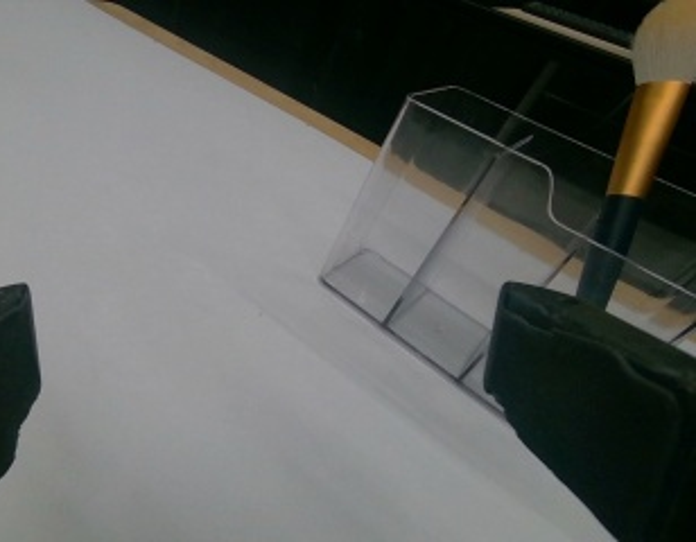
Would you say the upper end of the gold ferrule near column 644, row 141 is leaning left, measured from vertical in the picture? nope
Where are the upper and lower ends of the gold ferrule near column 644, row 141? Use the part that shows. column 664, row 82 and column 626, row 196
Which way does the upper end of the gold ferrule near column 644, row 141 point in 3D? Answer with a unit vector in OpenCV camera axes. x=0.27, y=-0.96, z=0.01
